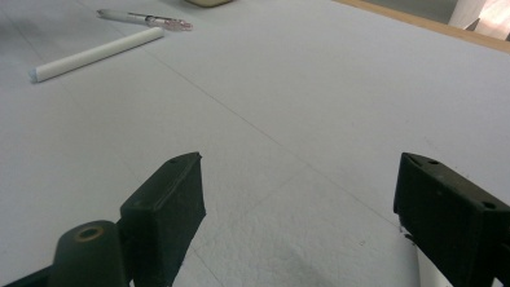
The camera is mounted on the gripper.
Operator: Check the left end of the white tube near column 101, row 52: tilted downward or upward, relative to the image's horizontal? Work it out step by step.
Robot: Ends: left column 30, row 77; right column 162, row 30
Result: down
